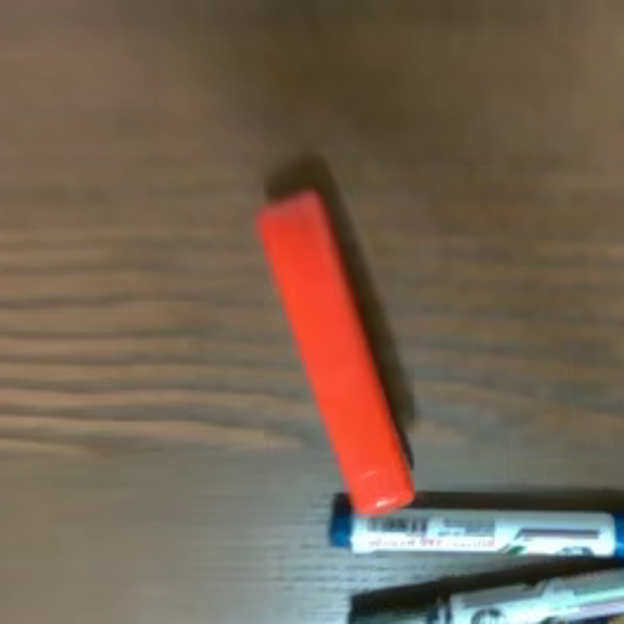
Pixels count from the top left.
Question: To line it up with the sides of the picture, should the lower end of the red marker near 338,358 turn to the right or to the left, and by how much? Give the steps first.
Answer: Ends: lower 388,511; upper 286,198
Result: turn it left by 18 deg

